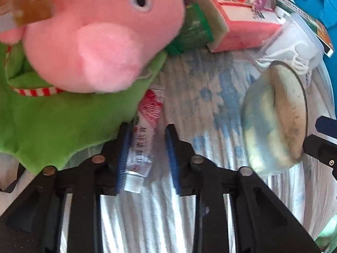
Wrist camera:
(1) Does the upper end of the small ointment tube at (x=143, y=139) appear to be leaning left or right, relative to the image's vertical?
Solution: Right.
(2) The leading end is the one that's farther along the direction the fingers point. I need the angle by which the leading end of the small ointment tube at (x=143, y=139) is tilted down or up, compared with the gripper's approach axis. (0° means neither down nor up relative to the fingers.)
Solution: Up by 49°.
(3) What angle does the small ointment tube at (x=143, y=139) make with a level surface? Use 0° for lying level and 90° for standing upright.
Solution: 2°.
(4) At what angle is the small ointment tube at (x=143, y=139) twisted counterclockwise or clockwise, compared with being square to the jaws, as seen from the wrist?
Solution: Clockwise by 15°.
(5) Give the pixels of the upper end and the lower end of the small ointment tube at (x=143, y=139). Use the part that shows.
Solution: (x=154, y=85) and (x=132, y=192)
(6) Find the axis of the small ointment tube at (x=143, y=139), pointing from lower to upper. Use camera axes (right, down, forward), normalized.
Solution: x=0.15, y=-0.96, z=0.22
